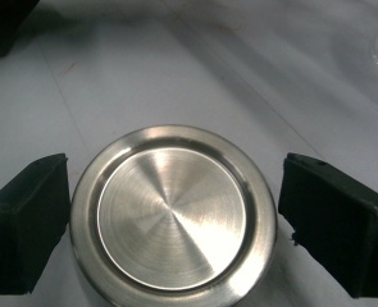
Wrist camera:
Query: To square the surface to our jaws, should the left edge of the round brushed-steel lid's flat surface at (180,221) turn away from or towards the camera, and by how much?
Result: Turn it towards the camera by 5°
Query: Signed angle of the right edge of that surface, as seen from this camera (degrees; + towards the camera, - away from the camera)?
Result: -1
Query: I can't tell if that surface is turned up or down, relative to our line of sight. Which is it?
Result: Up
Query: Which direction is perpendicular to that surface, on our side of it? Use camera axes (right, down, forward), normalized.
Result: (0.03, -0.53, -0.85)
